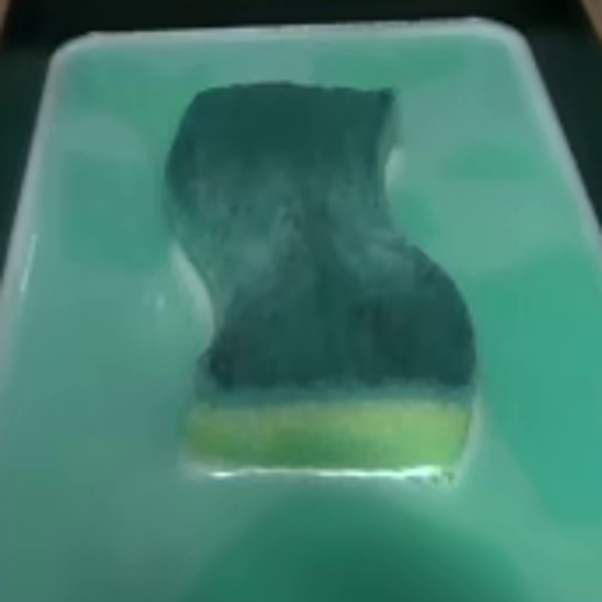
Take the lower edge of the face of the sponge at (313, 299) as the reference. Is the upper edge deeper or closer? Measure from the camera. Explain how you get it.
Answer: Normal (right, down, forward): x=0.00, y=-0.66, z=-0.75
Result: deeper
